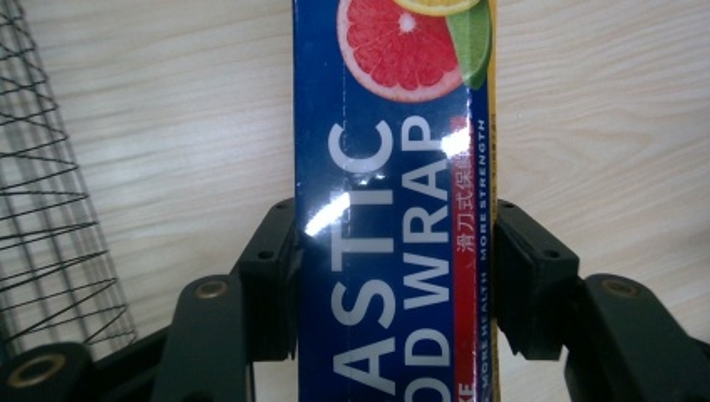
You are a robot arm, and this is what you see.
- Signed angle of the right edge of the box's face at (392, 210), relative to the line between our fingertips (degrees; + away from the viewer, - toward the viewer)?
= -4
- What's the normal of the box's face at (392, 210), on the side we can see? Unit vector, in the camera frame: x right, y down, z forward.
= x=-0.07, y=-0.02, z=-1.00
